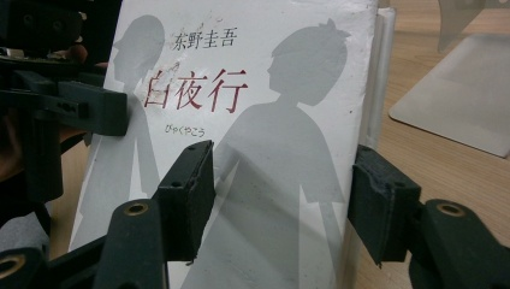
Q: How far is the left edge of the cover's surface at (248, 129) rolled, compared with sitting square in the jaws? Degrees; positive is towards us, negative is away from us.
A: -29
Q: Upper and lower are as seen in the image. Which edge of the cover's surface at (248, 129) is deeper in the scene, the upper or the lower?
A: Upper.
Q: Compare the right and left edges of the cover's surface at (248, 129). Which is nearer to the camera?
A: Right.
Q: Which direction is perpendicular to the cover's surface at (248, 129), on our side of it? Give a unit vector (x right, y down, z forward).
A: (-0.48, -0.16, -0.86)
